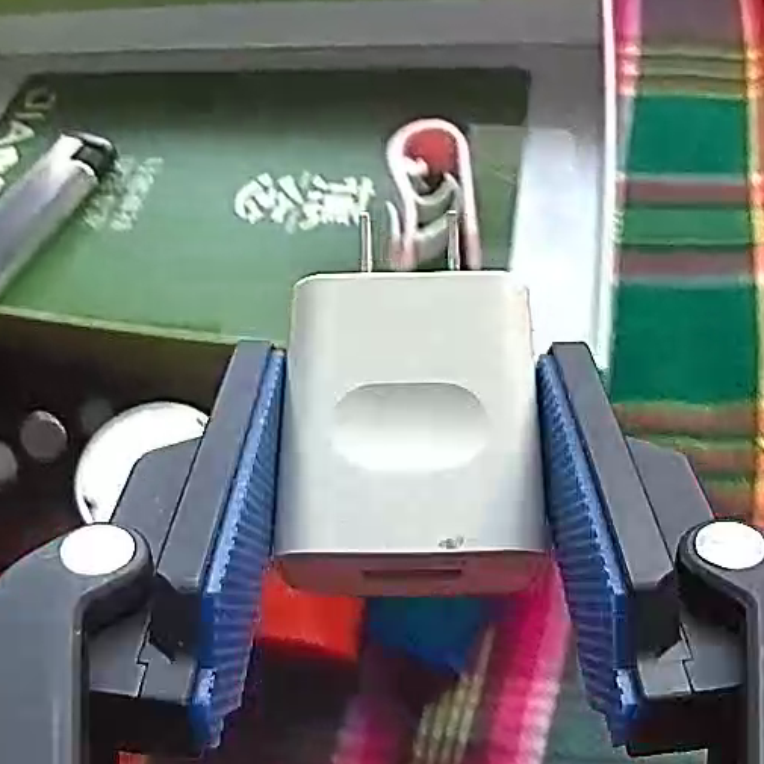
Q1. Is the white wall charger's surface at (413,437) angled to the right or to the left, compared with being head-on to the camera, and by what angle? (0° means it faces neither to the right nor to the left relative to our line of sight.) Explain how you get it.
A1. Normal (right, down, forward): x=-0.06, y=-0.37, z=-0.93
Result: to the left by 2°

